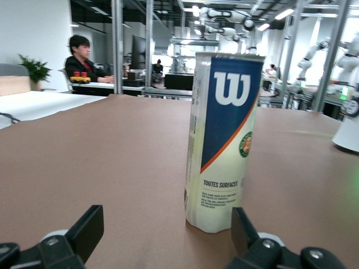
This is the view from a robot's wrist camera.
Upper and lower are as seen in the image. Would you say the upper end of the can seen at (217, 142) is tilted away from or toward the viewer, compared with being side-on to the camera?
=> Toward the viewer
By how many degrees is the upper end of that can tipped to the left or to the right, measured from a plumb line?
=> 2° to the right
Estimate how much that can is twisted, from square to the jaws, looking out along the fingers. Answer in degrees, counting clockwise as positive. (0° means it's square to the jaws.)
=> 7
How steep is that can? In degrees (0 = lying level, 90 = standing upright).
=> 88°
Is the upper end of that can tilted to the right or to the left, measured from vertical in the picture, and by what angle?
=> 9° to the right
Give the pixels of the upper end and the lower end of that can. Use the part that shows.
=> (230, 52) and (202, 231)
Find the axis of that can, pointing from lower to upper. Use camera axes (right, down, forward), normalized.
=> (0.09, -0.95, -0.31)
